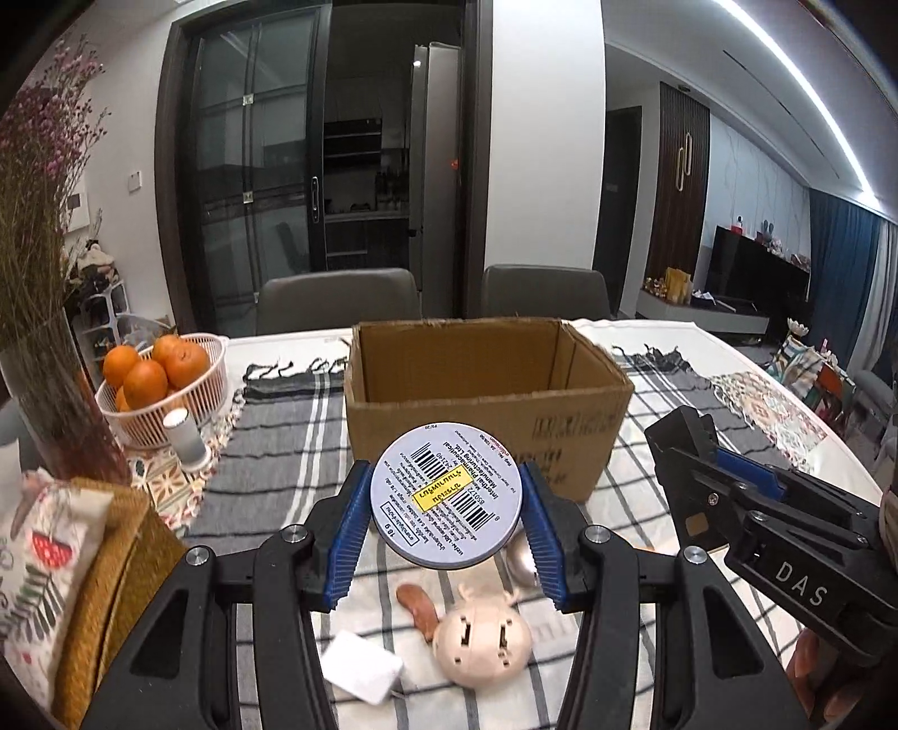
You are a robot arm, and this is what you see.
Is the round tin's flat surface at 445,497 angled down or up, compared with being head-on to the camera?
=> up
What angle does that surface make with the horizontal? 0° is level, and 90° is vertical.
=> 22°
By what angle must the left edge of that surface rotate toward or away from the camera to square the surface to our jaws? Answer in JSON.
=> {"turn": "toward", "degrees": 1}
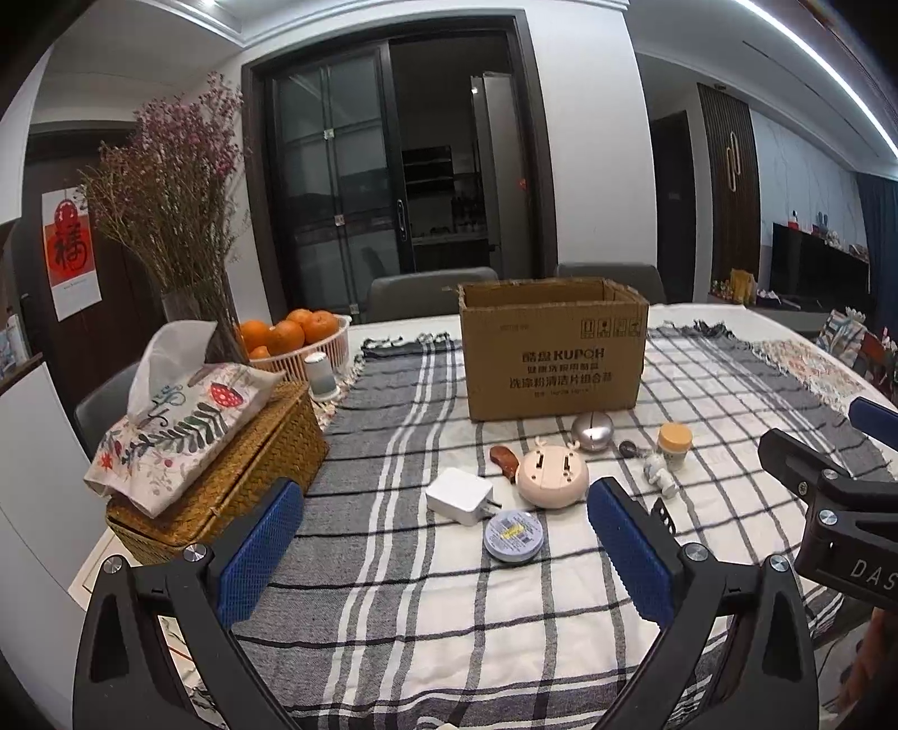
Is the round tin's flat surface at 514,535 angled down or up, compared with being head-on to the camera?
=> up
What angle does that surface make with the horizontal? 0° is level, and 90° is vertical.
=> 1°
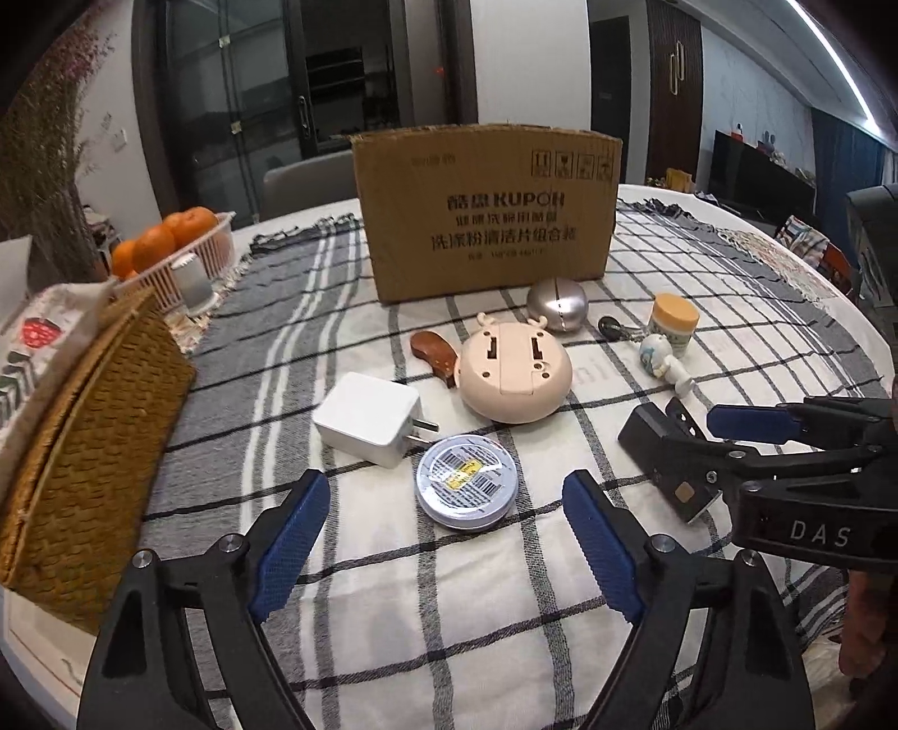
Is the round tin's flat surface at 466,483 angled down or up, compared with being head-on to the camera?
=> up
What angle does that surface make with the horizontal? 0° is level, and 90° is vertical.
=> 1°
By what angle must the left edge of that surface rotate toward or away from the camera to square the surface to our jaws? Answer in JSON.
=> {"turn": "toward", "degrees": 5}
